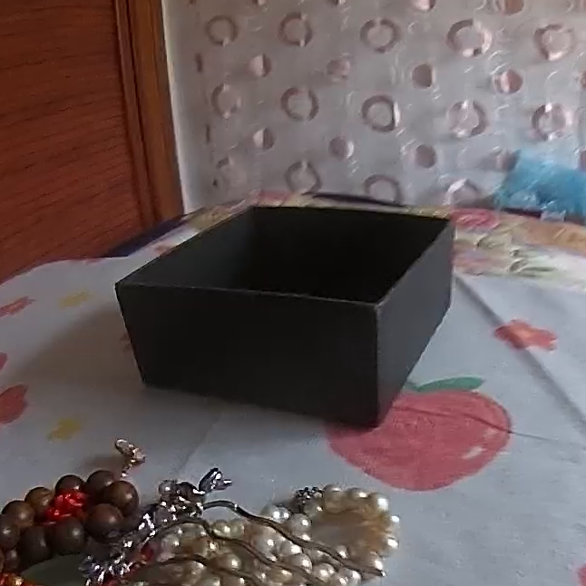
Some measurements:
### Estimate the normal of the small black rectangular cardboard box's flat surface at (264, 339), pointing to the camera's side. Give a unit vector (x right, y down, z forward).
(-0.36, 0.40, -0.84)

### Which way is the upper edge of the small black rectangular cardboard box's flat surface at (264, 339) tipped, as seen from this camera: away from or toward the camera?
toward the camera

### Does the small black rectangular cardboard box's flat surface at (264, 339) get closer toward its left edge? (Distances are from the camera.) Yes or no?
no

